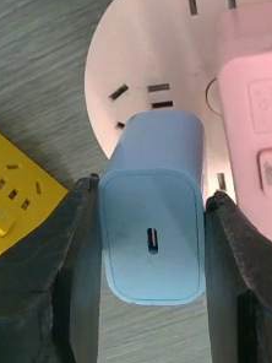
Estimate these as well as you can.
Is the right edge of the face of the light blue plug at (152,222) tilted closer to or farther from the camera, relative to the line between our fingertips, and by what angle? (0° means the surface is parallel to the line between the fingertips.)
7 degrees closer to the camera
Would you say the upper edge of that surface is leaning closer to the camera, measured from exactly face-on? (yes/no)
yes
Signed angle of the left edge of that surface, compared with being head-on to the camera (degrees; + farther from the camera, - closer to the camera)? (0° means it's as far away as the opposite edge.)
9
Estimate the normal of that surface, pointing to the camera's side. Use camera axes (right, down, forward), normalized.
x=-0.17, y=0.32, z=-0.93
